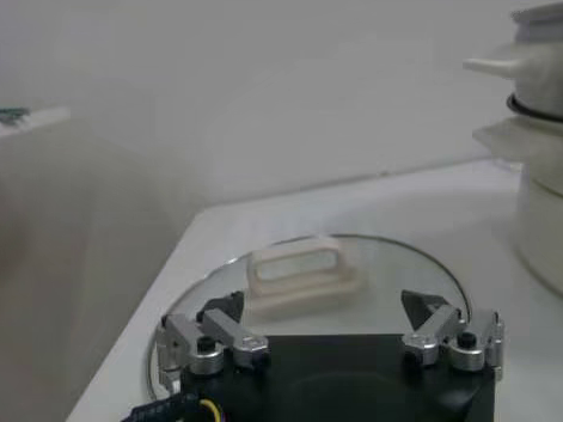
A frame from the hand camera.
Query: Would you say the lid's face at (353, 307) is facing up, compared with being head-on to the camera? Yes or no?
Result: yes
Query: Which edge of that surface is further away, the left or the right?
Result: the left edge
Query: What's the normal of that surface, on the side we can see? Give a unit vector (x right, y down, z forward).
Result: (-0.19, -0.91, -0.38)
